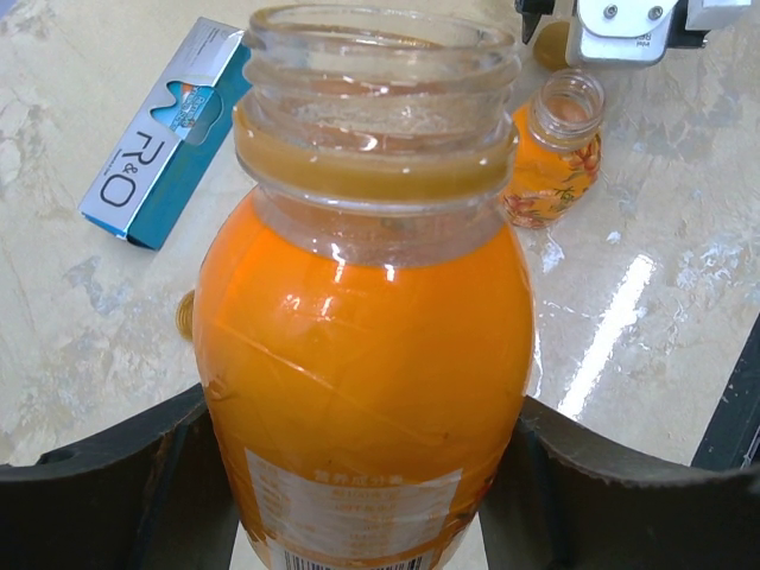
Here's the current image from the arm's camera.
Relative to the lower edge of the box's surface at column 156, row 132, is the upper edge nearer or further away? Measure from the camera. further away
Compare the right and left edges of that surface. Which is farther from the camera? the left edge
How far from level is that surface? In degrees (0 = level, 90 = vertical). 1°
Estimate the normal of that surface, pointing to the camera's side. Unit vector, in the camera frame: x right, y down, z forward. x=-0.09, y=-0.23, z=-0.97
